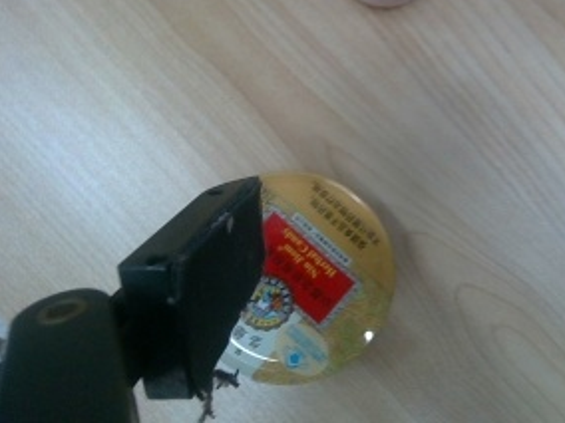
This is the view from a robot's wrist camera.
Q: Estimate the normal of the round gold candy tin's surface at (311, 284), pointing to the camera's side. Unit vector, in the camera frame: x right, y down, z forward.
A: (-0.14, -0.05, -0.99)
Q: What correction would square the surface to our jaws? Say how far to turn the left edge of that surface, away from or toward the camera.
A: turn it away from the camera by 5°
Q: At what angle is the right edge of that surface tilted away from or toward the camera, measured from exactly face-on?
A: toward by 4°
